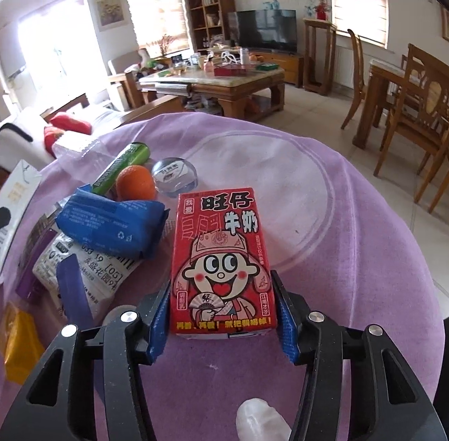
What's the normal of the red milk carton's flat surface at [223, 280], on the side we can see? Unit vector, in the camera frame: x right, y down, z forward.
[-0.04, -0.50, -0.86]
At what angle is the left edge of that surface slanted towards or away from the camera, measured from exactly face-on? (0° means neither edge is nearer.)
3 degrees away
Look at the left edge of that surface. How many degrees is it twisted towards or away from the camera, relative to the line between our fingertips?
4 degrees away
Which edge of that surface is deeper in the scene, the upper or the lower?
upper
